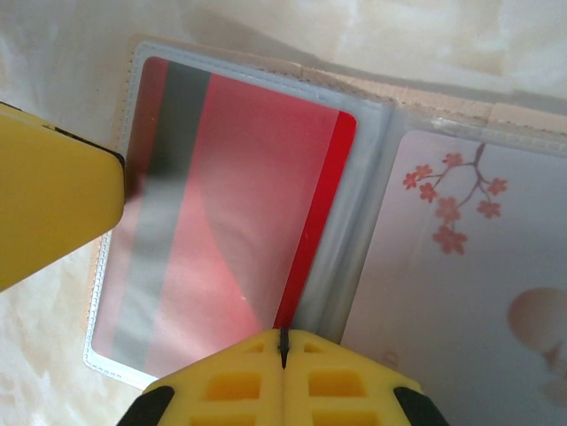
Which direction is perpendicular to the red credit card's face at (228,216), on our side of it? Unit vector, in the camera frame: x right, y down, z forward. (-0.36, 0.08, -0.93)
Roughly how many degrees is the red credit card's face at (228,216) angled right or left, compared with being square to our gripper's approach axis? Left by 23°
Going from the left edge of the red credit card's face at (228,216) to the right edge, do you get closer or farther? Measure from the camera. Closer
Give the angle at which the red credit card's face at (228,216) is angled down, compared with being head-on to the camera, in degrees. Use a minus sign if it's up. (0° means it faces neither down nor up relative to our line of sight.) 6
